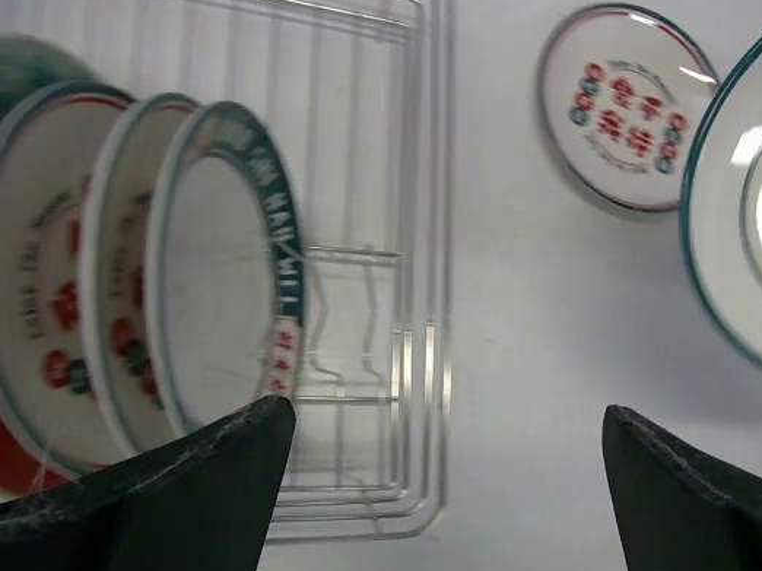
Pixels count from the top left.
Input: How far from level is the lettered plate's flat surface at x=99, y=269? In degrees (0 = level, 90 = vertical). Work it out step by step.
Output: Normal (right, down, forward): (0.99, 0.00, -0.13)
Up: (0.15, -0.22, -0.96)
Result: 74°
